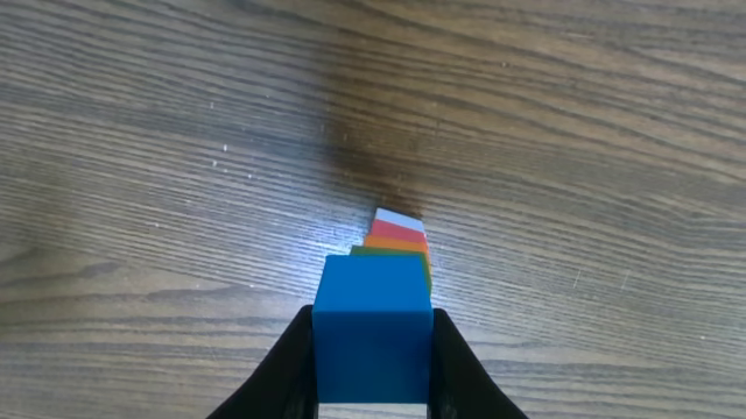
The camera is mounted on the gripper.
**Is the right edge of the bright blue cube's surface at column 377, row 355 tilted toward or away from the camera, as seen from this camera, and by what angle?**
0 deg

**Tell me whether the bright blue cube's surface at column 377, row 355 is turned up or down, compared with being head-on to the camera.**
down

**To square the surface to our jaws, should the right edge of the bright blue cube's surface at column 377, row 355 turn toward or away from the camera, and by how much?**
turn it 4 deg toward the camera

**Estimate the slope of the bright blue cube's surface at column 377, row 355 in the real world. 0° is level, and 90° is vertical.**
2 deg

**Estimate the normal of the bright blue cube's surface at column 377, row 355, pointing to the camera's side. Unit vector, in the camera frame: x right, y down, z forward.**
x=-0.01, y=0.20, z=-0.98

